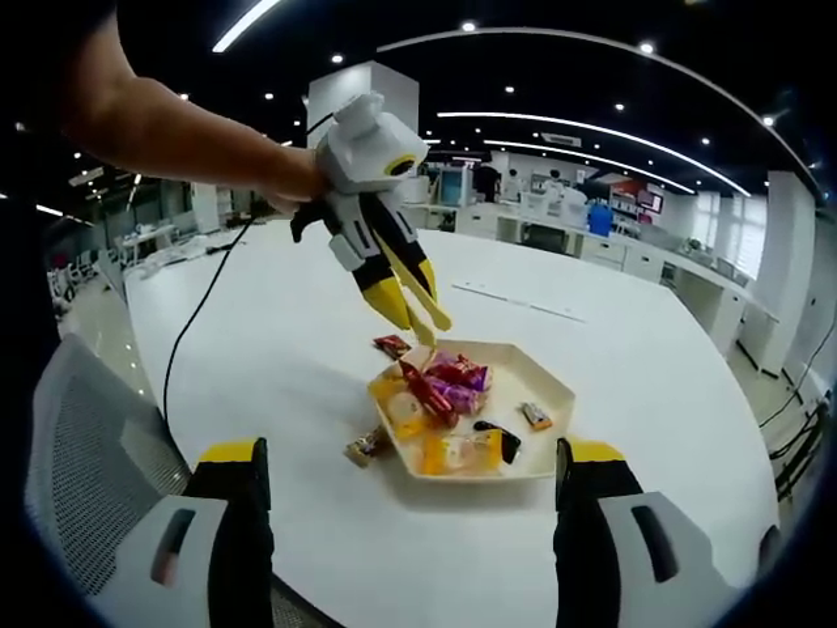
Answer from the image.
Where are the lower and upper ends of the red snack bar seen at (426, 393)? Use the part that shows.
(455, 425) and (398, 361)
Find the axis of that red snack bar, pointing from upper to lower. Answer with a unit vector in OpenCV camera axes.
x=0.61, y=0.59, z=-0.53
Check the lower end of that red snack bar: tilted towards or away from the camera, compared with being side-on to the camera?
towards
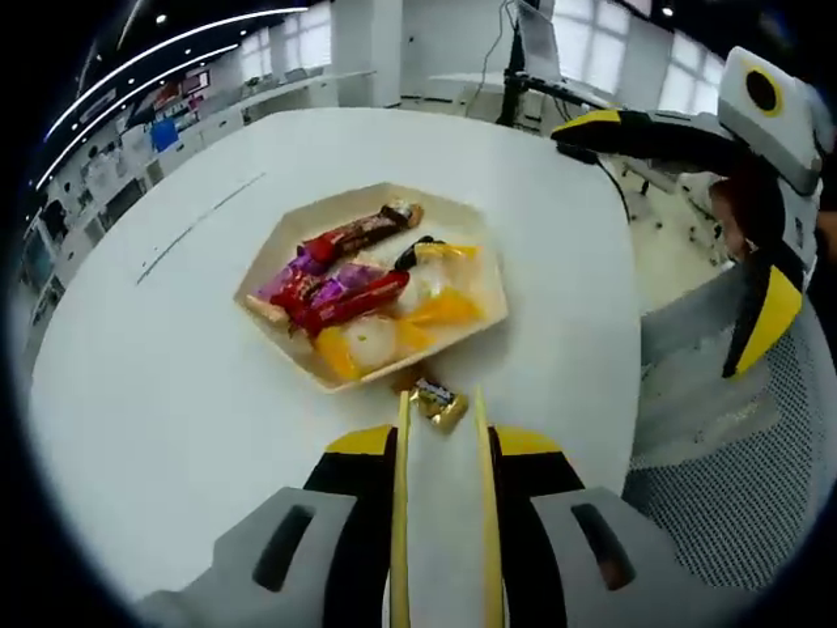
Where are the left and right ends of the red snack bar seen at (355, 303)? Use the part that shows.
(300, 328) and (410, 279)
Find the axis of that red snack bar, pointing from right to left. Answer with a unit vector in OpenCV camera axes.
x=-0.76, y=0.39, z=-0.52
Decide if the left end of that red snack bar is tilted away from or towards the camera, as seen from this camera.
towards
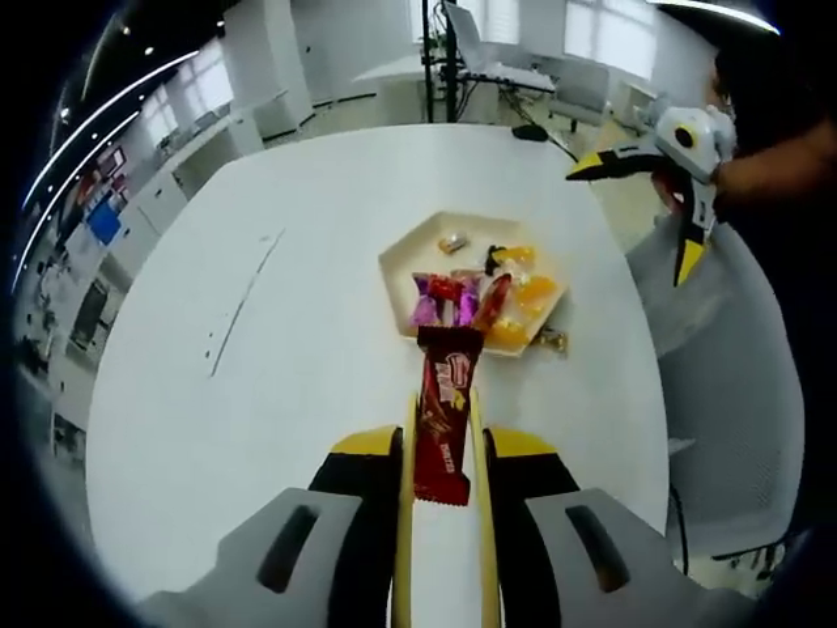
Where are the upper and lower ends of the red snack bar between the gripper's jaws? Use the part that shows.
(449, 326) and (435, 503)
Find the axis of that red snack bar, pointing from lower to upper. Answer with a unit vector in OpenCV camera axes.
x=0.12, y=-0.86, z=0.50
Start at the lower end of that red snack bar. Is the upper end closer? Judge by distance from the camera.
nope
